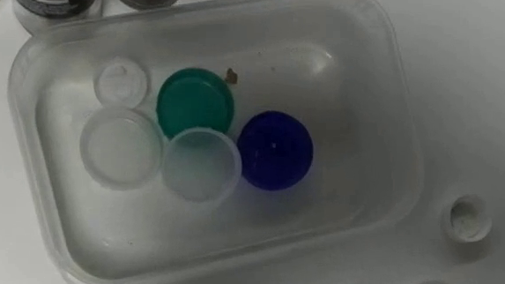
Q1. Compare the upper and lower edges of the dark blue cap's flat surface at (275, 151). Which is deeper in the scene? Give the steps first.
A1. Normal (right, down, forward): x=0.28, y=-0.22, z=-0.94
Result: Upper

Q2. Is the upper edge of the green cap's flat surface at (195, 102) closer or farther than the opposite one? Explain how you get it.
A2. Normal (right, down, forward): x=0.31, y=-0.23, z=-0.92
Result: Farther

